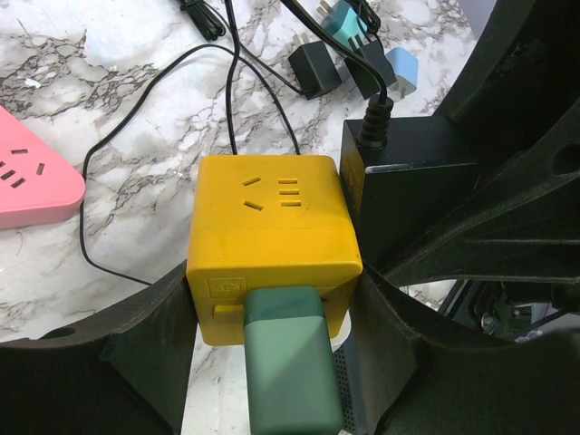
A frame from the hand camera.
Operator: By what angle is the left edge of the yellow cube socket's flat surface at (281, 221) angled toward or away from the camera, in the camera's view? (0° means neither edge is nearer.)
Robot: 4 degrees toward
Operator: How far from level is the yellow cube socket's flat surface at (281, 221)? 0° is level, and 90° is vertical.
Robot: 41 degrees
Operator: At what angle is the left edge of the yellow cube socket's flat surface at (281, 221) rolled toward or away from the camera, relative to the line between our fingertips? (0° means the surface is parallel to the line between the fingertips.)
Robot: 4 degrees toward
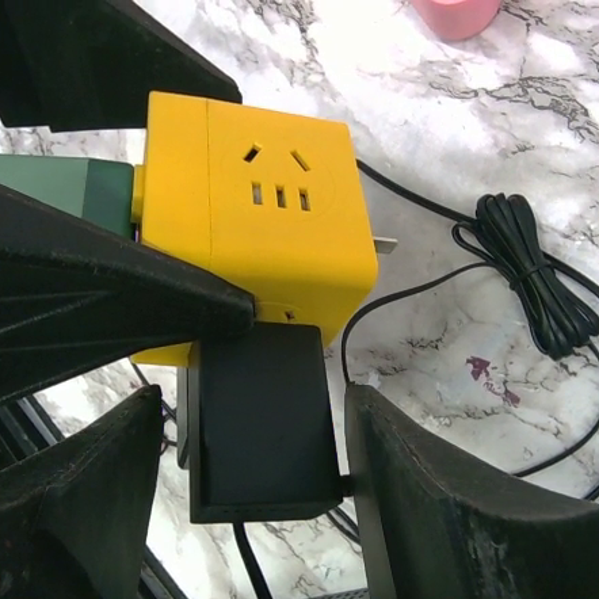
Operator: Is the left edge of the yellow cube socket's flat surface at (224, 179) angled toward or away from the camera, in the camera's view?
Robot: Toward
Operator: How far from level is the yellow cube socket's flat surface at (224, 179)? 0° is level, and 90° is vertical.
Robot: 56 degrees
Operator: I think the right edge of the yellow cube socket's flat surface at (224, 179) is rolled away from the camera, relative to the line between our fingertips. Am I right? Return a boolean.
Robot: True
